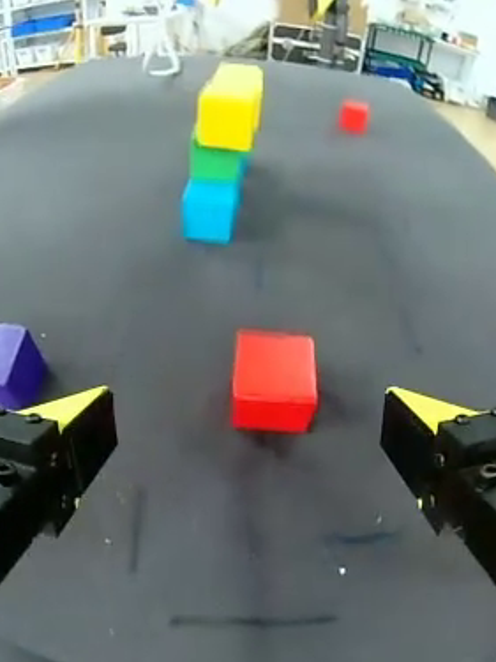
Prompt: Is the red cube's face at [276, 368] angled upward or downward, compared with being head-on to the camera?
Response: up

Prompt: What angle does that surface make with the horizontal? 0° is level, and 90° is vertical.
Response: 4°

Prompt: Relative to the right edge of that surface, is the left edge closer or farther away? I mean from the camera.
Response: closer

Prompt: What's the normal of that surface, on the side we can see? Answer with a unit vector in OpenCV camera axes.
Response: (0.08, -0.55, -0.83)

